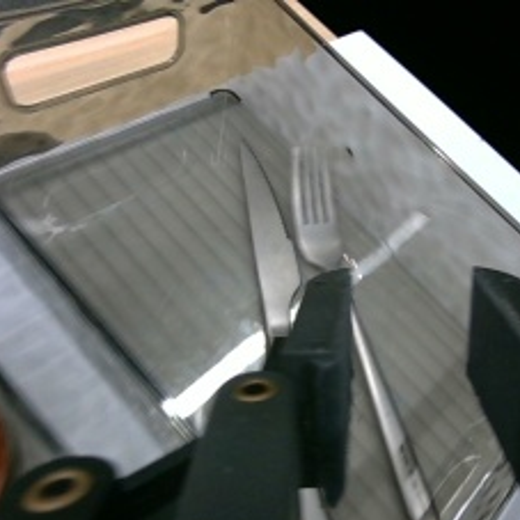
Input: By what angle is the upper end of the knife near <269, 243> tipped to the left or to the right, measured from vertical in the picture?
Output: left by 11 deg
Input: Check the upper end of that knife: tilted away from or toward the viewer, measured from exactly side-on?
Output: away
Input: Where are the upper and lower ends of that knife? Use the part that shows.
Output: <250, 144> and <288, 338>
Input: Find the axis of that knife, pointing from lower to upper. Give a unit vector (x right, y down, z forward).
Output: [-0.15, -0.85, 0.51]
